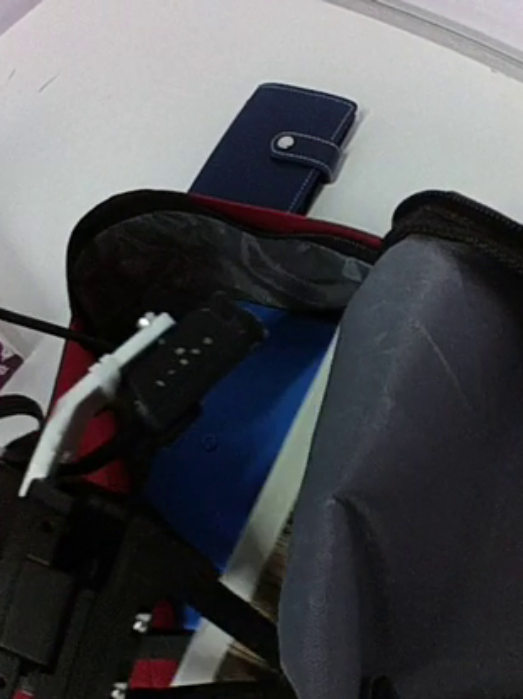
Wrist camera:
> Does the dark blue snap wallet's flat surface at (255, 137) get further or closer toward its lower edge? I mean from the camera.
closer
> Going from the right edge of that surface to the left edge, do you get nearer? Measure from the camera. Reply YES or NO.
NO
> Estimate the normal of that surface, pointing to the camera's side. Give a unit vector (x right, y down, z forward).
x=-0.24, y=-0.39, z=-0.89
